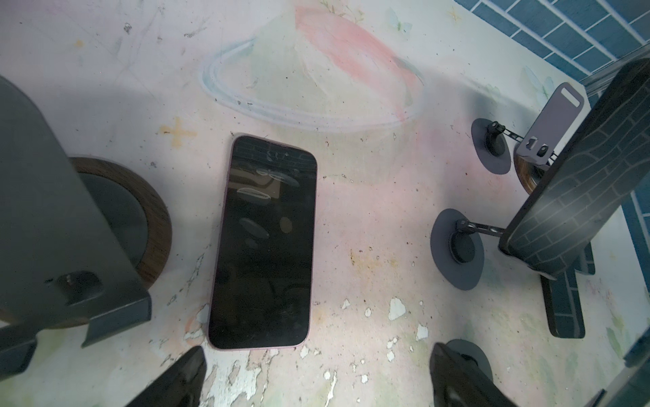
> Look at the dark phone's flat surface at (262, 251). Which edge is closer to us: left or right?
the left edge
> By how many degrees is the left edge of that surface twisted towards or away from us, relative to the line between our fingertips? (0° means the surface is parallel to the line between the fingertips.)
towards us by 22°
